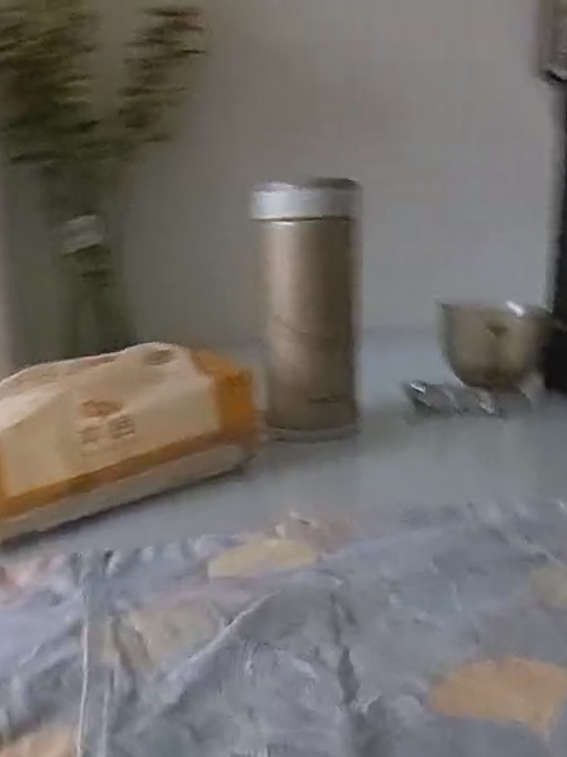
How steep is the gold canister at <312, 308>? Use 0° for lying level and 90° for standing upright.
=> 88°.
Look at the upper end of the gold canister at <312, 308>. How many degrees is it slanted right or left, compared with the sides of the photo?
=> Left by 1°.
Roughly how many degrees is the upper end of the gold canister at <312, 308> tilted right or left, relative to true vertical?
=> 0°.
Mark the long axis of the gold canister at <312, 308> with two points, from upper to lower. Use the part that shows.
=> <311, 179> and <314, 439>
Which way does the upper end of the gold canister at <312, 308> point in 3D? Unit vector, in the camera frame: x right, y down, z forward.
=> [-0.05, -0.99, -0.16]
